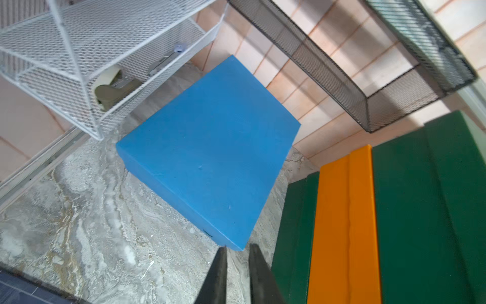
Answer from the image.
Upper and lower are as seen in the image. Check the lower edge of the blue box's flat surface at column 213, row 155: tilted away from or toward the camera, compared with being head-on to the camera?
Toward the camera.

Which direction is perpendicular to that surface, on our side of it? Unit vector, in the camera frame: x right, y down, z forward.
(0.46, -0.37, -0.81)

